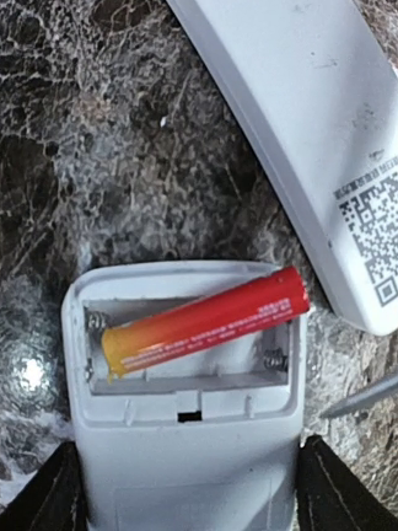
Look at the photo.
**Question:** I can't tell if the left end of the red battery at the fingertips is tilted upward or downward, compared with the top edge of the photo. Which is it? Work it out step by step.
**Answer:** Ends: left (106, 358); right (304, 286)
Result: Down

